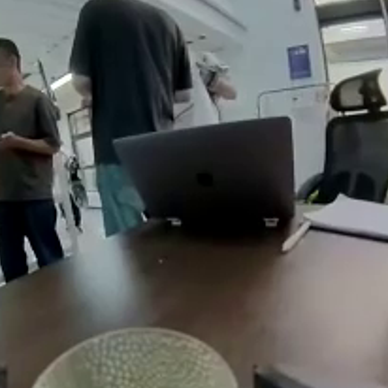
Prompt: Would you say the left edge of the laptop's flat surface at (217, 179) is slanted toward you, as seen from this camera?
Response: No

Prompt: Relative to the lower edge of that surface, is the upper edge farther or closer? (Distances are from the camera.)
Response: Closer

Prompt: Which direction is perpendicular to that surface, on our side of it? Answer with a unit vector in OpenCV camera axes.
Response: x=-0.20, y=0.71, z=-0.67

